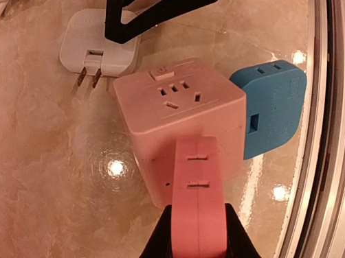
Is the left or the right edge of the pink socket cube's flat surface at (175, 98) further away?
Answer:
left
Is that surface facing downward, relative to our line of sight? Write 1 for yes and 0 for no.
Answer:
0
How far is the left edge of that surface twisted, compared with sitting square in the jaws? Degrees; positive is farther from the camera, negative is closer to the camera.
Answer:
3
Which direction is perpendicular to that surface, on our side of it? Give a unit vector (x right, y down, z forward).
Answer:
(-0.13, -0.73, -0.67)
